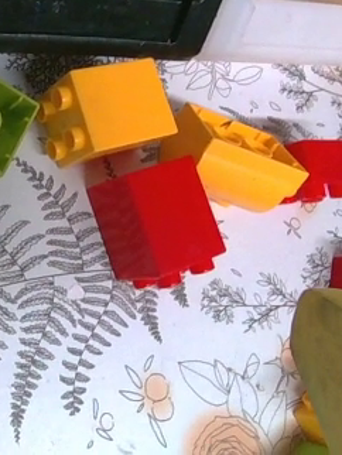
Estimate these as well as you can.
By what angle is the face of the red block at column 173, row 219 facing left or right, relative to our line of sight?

right by 33 degrees

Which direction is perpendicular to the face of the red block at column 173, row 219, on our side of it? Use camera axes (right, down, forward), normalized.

[0.54, -0.12, -0.83]

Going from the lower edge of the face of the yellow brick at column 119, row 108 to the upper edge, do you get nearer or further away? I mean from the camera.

further away

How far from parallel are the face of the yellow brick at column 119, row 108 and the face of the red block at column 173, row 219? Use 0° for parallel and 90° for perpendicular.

2 degrees

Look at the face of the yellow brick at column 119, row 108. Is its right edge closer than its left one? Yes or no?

no

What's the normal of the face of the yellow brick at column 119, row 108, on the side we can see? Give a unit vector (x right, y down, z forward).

[0.57, -0.11, -0.81]

